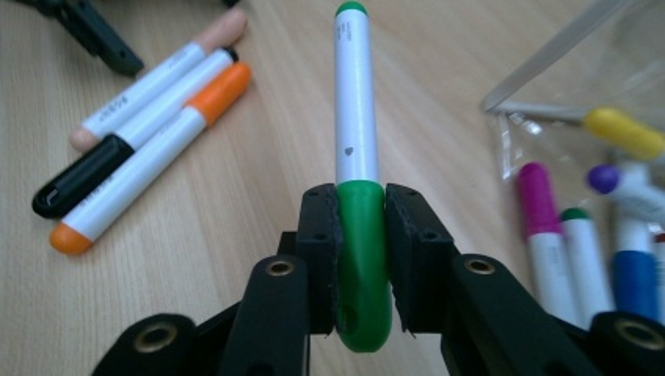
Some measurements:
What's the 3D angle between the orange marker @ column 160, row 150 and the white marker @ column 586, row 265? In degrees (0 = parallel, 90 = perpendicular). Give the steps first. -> Ends: right column 247, row 67; left column 57, row 250
Axis, left to right (right, down, forward): (0.47, -0.74, 0.49)
Other ends: upper column 573, row 208; lower column 601, row 328
Other axis, lower to upper: (0.17, -0.84, 0.52)
Result: 18 degrees
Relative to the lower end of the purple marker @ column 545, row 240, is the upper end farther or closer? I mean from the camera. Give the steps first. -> Ends: upper column 531, row 163; lower column 559, row 326
Axis, lower to upper (right, down, forward): (0.14, -0.86, 0.49)
Result: farther
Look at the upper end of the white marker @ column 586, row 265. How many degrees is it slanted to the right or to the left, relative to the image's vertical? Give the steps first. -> Ends: upper column 573, row 208; lower column 601, row 328
Result: left by 13 degrees
